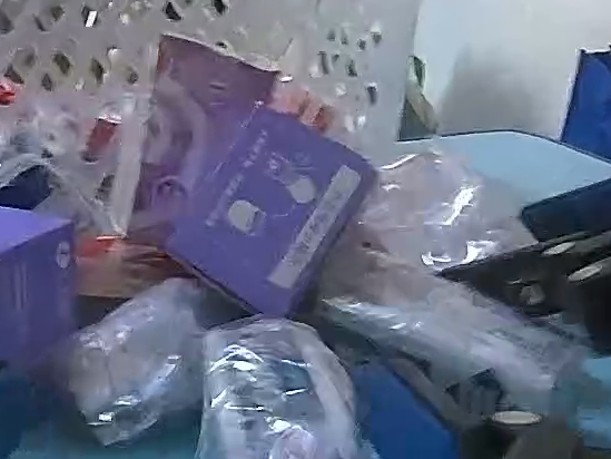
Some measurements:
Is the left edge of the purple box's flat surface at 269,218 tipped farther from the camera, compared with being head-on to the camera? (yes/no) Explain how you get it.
Normal (right, down, forward): (-0.18, -0.31, -0.93)
Result: Yes
